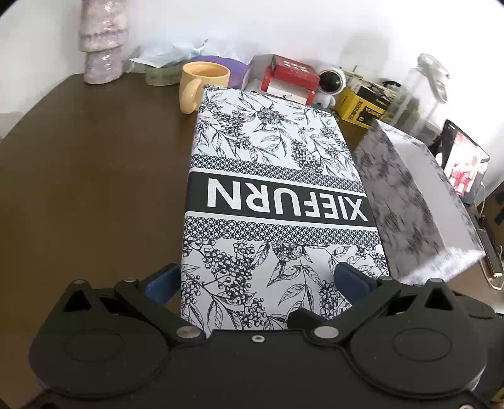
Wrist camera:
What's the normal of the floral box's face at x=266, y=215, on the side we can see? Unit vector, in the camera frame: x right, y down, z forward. (0.26, -0.51, -0.82)
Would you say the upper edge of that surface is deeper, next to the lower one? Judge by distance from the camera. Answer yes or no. yes
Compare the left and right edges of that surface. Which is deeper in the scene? right
